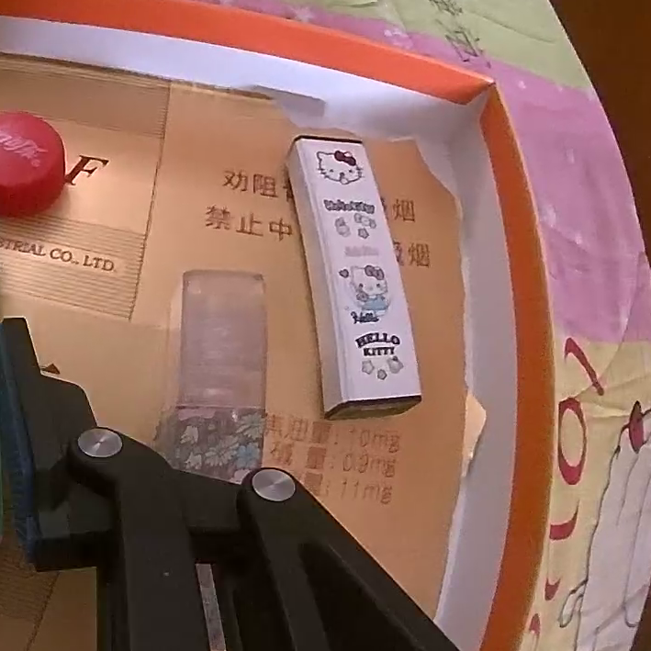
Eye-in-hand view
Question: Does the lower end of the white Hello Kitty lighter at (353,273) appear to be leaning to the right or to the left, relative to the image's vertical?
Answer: To the right

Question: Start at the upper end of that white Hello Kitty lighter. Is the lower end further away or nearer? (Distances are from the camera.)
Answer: Nearer

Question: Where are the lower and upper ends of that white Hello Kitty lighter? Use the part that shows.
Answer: (371,421) and (318,128)

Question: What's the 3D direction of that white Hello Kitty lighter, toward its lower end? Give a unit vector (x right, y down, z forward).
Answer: (0.15, 0.93, -0.34)

